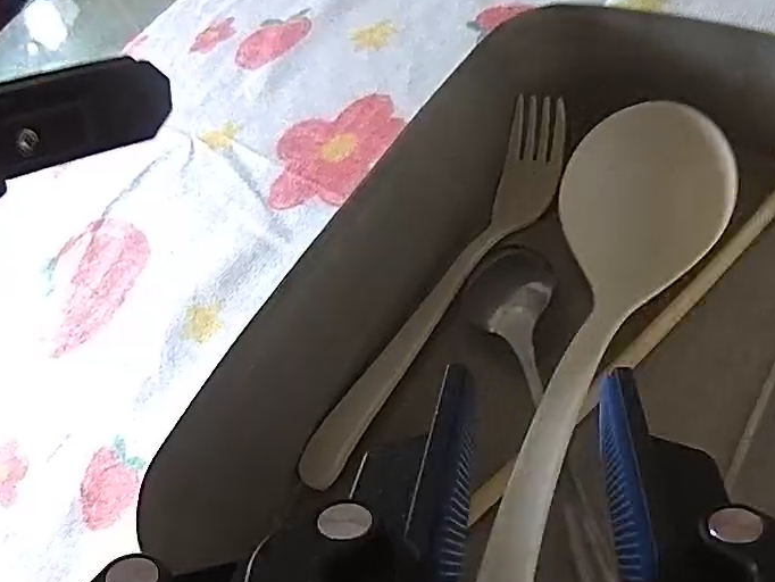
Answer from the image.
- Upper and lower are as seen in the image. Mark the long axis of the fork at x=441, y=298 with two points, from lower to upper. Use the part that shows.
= x=302, y=482 and x=582, y=114
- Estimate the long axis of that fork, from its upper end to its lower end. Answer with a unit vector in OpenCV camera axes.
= (-0.60, 0.75, -0.26)
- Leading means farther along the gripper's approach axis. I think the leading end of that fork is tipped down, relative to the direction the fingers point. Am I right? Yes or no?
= no
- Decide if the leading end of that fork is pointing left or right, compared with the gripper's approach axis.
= right
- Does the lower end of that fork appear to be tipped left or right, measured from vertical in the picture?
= left
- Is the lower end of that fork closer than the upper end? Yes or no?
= yes
